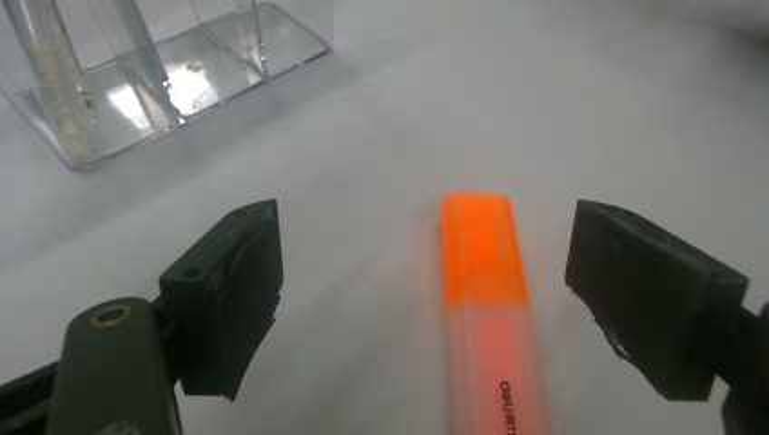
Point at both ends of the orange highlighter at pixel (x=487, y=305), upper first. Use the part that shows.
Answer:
(x=477, y=191) and (x=497, y=434)
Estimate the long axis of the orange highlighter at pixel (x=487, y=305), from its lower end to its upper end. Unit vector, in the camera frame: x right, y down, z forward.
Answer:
[0.06, -0.83, 0.56]
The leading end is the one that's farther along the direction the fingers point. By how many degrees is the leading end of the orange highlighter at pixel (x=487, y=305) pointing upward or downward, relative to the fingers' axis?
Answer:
upward by 39°
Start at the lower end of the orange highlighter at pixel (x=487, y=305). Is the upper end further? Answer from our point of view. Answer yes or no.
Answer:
yes
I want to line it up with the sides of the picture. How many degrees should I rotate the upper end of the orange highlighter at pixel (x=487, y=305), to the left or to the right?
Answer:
turn it to the right by 5°
